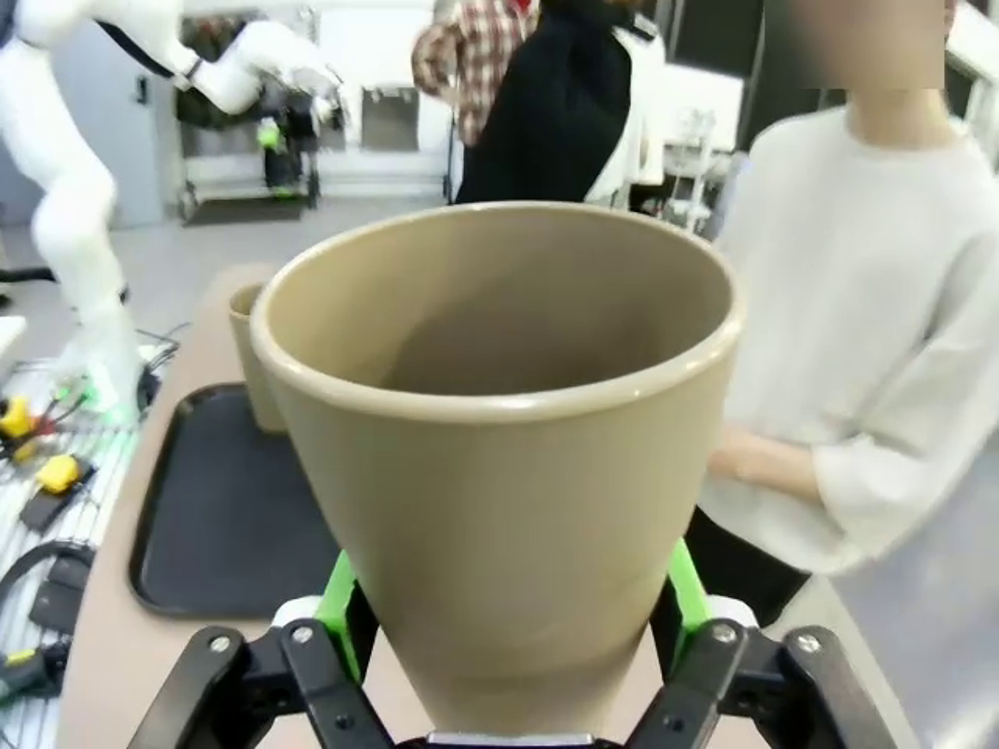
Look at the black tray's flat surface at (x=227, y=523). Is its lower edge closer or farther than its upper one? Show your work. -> Normal (right, down, forward): x=0.10, y=-0.82, z=-0.56
Result: closer
